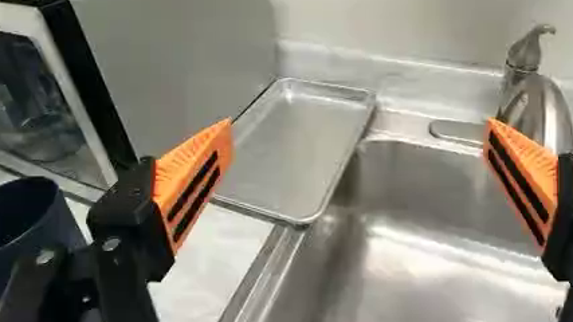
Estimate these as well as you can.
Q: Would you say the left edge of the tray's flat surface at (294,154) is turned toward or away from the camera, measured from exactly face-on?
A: away from the camera
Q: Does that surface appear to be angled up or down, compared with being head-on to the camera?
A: up
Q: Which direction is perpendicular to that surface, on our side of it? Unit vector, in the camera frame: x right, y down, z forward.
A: (-0.14, -0.70, -0.70)
